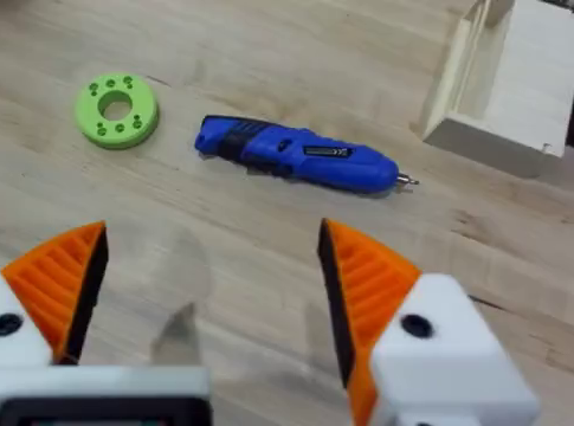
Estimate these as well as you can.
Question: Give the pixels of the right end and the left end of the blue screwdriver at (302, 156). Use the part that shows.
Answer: (417, 184) and (198, 131)

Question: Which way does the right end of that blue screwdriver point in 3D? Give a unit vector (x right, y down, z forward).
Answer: (0.96, 0.26, 0.05)

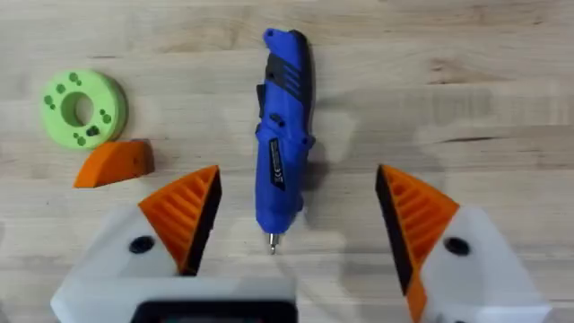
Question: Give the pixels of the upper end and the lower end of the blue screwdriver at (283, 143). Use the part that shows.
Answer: (294, 30) and (272, 254)

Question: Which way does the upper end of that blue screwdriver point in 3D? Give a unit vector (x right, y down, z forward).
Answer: (0.10, -0.99, -0.04)

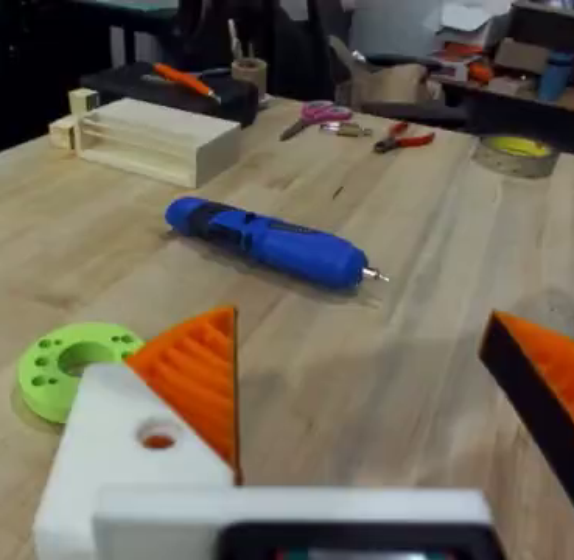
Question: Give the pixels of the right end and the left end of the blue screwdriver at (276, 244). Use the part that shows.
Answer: (387, 281) and (167, 207)

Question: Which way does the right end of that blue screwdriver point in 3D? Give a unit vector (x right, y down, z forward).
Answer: (0.88, 0.32, -0.36)

